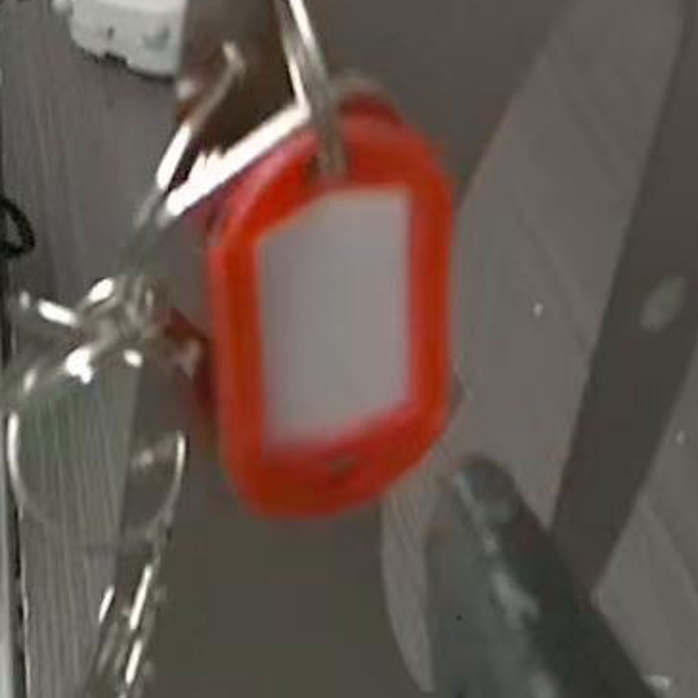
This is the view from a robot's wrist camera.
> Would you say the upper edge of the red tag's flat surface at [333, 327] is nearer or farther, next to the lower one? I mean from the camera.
nearer
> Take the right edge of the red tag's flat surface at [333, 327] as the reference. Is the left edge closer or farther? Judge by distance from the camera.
closer
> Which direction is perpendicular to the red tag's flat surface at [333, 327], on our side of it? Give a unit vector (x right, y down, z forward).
x=0.19, y=0.59, z=-0.79
